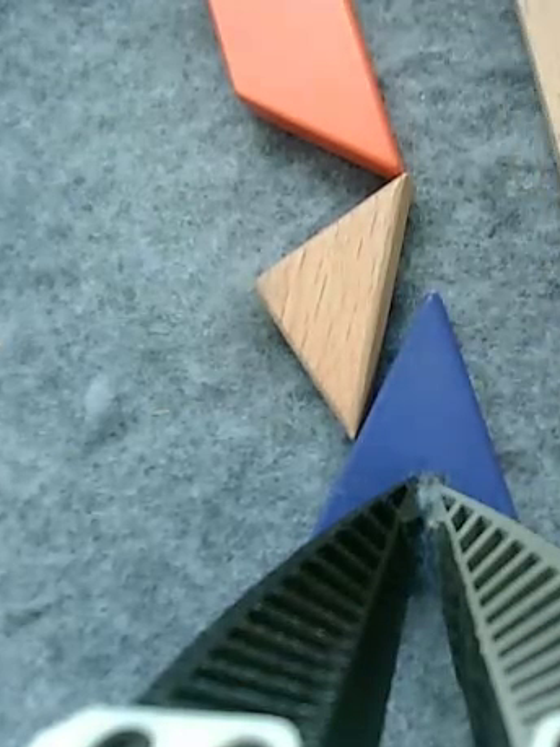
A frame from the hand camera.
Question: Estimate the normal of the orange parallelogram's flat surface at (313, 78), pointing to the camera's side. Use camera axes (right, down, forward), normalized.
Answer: x=-0.37, y=-0.06, z=-0.93

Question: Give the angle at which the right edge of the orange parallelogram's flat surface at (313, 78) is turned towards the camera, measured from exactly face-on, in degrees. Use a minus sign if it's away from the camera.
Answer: 20

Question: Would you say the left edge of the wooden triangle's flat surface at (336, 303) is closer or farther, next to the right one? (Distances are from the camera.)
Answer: Farther.

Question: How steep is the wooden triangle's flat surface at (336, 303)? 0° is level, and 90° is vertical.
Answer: 1°.

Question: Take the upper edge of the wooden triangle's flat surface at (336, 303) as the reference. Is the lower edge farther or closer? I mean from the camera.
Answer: Closer.

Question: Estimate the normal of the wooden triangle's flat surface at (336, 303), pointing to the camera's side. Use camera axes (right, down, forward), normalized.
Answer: x=-0.35, y=-0.07, z=-0.93

